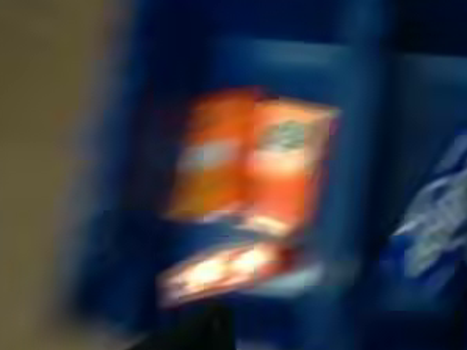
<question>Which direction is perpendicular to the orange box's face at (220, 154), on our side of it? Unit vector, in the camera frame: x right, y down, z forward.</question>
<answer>(-0.46, -0.20, -0.87)</answer>
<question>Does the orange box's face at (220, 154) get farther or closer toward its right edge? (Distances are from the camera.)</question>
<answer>Closer</answer>
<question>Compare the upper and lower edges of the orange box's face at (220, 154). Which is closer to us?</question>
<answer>Lower</answer>
